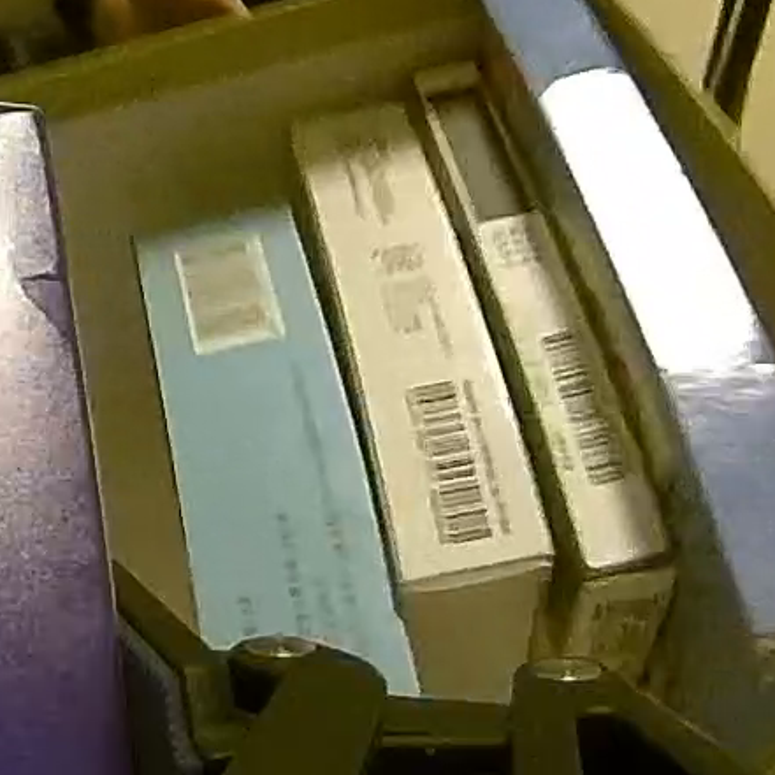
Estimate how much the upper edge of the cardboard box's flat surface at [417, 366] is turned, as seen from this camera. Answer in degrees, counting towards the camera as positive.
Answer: -38
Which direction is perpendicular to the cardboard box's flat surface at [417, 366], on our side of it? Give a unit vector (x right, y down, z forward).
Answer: (-0.04, -0.60, -0.80)
